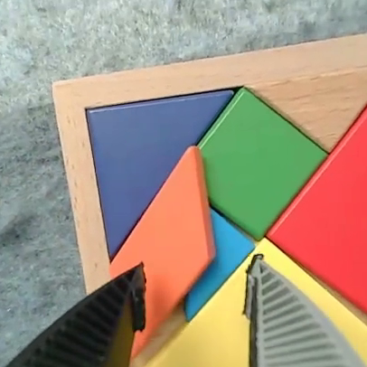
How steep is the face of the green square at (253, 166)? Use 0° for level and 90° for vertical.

1 deg

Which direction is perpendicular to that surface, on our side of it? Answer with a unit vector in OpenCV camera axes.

[0.01, 0.02, -1.00]

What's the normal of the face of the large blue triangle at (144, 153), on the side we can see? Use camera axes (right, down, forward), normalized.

[0.01, 0.02, -1.00]

